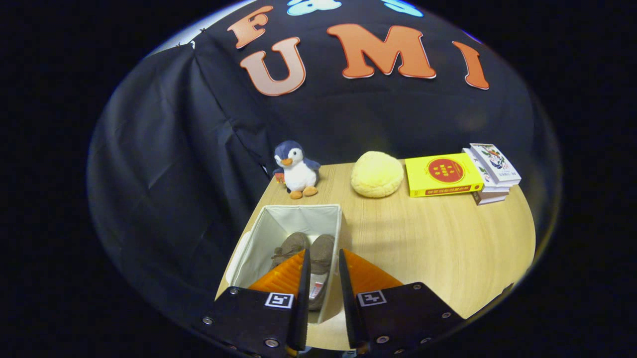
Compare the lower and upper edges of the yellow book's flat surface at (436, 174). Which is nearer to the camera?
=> lower
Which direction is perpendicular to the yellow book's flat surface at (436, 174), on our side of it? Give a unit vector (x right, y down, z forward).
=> x=-0.41, y=-0.70, z=-0.58
